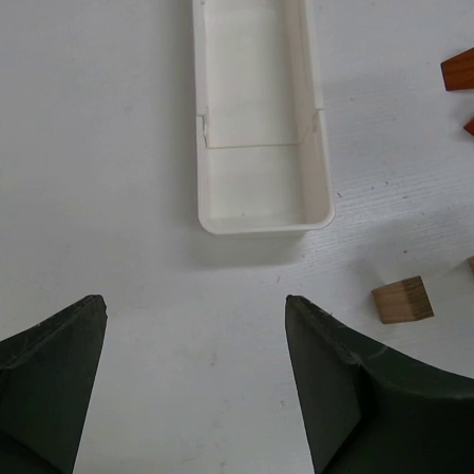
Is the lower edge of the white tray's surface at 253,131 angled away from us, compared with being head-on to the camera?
Nope
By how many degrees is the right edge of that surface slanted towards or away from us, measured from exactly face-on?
5° away from us
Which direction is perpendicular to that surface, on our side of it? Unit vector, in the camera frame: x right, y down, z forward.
x=0.05, y=-0.23, z=-0.97
